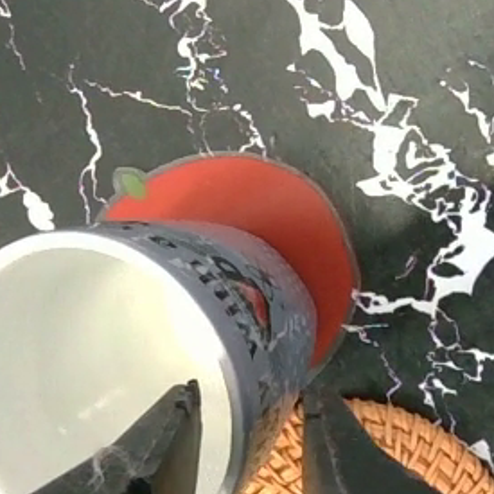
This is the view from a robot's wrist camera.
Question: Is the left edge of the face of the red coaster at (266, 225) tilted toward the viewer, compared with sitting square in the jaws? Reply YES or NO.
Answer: NO

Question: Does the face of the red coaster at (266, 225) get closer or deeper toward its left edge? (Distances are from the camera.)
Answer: deeper

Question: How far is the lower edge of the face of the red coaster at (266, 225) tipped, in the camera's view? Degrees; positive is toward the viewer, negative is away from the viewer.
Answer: -3

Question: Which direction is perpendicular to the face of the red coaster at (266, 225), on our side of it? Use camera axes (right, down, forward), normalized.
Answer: (-0.34, 0.08, -0.94)

